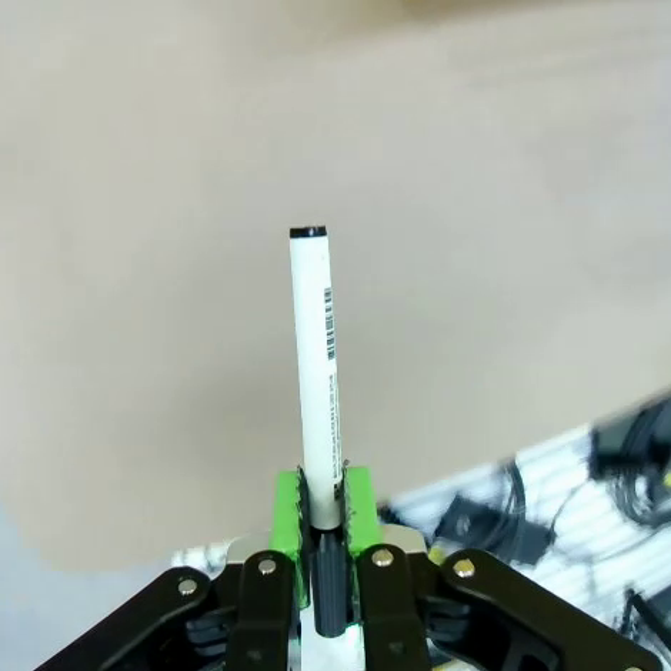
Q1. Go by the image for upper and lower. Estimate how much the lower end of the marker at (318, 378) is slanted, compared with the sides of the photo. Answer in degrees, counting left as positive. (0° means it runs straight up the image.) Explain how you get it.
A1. Ends: lower (326, 530); upper (309, 227)
Result: -3

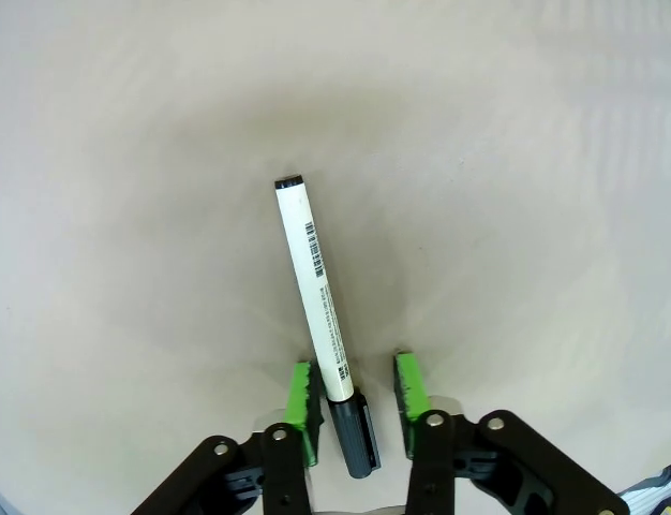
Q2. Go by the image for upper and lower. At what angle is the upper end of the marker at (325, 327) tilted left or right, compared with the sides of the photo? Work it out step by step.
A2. Ends: upper (286, 178); lower (366, 476)
Result: left by 15°

